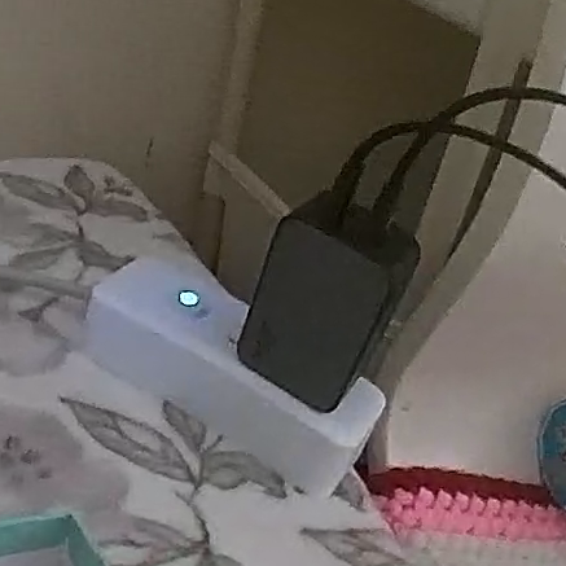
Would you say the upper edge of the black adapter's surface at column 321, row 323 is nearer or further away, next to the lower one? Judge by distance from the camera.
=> Nearer.
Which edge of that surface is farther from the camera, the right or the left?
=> The left edge.
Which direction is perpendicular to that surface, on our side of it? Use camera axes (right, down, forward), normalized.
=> (-0.37, 0.39, -0.84)
